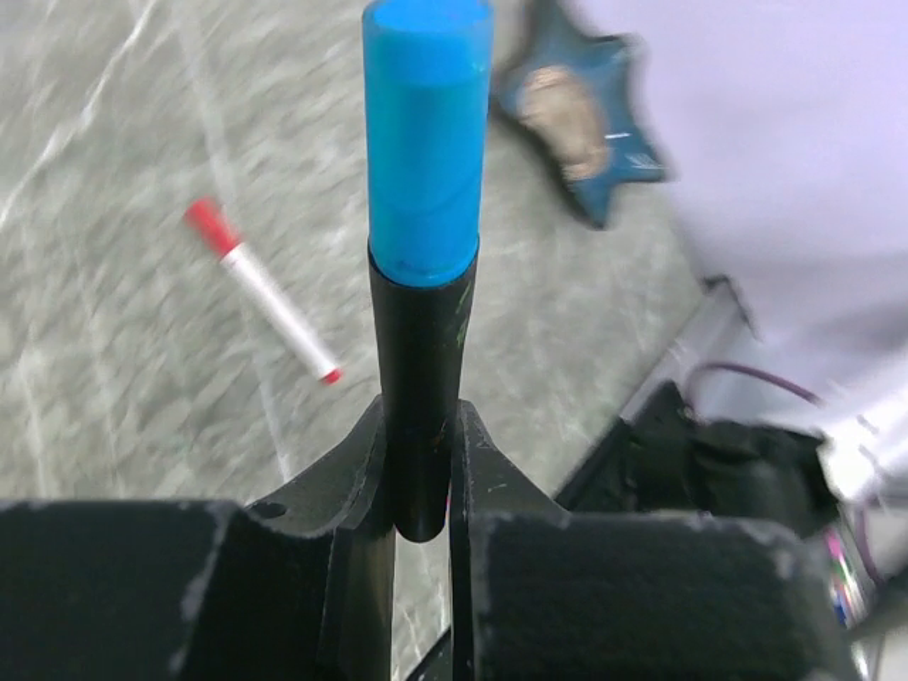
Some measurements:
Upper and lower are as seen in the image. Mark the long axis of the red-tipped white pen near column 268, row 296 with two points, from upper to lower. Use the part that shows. column 193, row 204 and column 337, row 380
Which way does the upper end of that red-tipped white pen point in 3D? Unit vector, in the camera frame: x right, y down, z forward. (-0.56, -0.78, -0.28)
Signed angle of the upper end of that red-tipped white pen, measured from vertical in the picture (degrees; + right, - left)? -39
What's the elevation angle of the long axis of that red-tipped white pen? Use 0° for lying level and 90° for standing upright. 0 degrees
